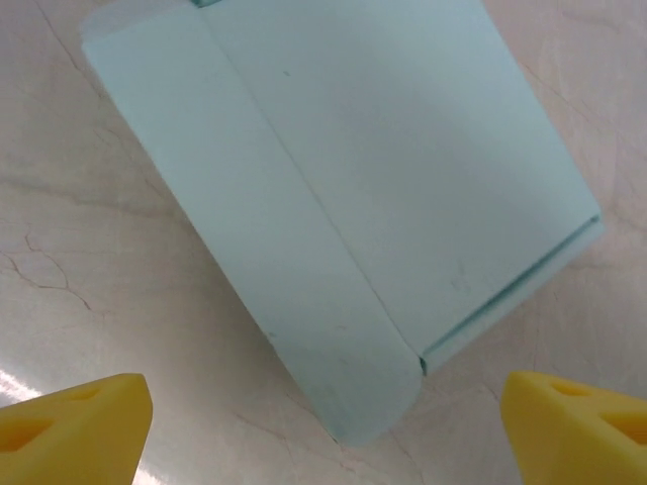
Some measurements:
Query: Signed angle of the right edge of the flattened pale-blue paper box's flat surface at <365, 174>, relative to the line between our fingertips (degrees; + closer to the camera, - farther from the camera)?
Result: -15
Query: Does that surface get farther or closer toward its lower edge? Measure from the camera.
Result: closer
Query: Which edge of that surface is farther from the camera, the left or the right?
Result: the right edge
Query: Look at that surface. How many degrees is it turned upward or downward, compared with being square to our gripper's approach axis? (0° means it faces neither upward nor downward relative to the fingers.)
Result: 33 deg upward
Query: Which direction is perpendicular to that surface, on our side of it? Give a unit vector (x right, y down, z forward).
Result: (0.26, -0.11, -0.96)
